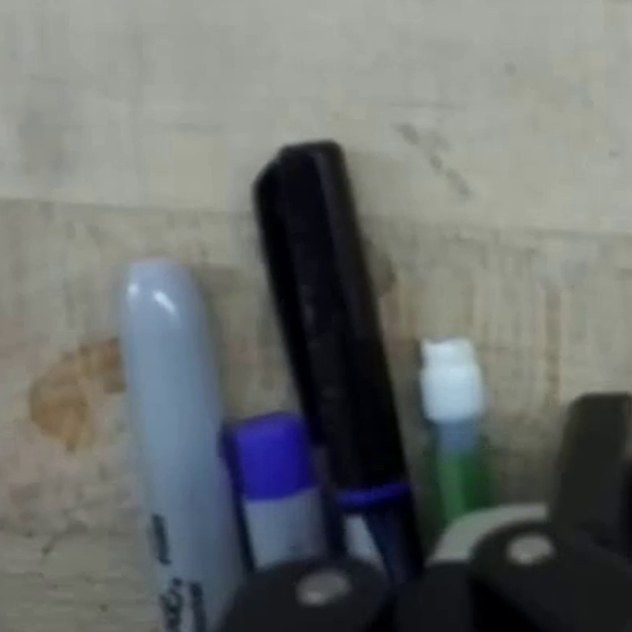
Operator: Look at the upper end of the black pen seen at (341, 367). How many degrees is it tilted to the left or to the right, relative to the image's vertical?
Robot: To the left by 14°
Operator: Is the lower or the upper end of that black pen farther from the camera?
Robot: The lower end
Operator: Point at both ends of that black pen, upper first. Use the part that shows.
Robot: (287, 146) and (394, 584)
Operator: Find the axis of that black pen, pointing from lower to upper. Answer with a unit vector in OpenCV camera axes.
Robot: [-0.22, -0.96, -0.14]
